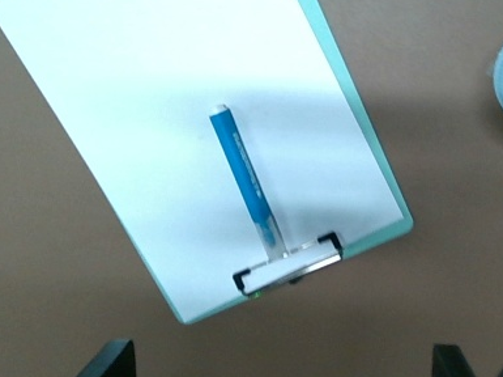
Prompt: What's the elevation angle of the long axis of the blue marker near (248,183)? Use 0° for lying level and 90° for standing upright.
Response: 2 deg

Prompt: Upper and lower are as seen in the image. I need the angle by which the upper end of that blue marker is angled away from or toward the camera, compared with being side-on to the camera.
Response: 14 deg toward the camera

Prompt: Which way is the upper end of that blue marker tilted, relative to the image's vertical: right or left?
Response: Left

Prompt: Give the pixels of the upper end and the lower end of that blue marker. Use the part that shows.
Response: (216,107) and (280,258)

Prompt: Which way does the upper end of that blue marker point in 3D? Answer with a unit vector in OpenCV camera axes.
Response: x=-0.37, y=-0.90, z=-0.25

